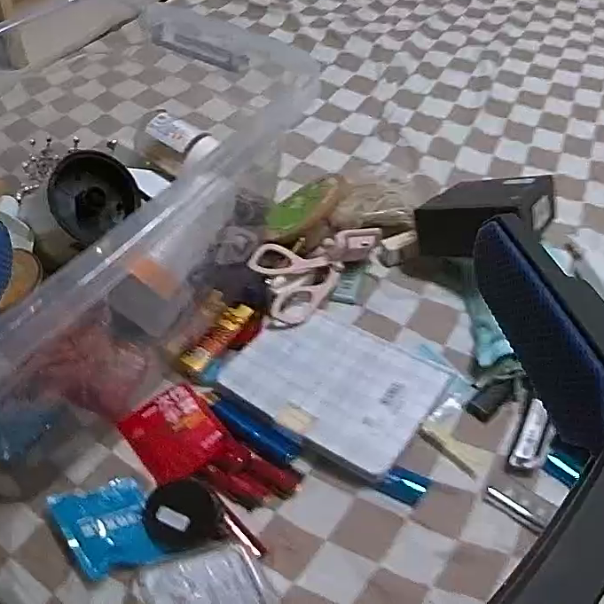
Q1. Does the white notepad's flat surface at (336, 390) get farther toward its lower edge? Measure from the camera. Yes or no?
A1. No.

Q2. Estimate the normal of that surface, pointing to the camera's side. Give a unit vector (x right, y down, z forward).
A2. [-0.04, -0.64, -0.77]

